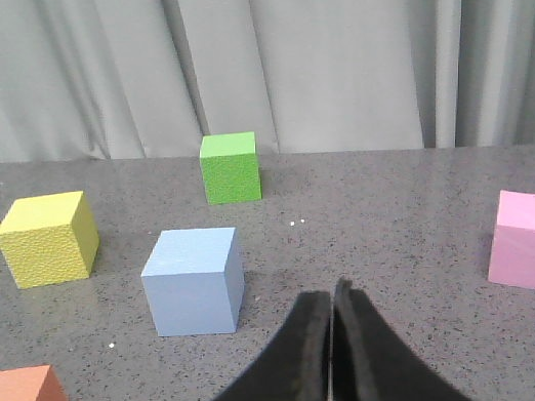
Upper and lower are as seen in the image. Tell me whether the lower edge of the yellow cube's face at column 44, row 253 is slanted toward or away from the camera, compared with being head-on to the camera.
Away

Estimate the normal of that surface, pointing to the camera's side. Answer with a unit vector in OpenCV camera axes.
[0.14, 0.48, -0.87]

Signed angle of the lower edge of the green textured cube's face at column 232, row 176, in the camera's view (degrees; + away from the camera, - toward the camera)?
27

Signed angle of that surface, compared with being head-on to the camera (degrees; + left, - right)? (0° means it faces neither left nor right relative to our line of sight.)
0

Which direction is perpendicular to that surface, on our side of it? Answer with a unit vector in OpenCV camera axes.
[0.07, 0.50, -0.86]

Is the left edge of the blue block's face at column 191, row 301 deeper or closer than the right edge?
Deeper

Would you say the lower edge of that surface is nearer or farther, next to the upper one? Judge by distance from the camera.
Farther

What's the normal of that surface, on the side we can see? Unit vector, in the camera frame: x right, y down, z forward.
[-0.07, 0.50, -0.86]

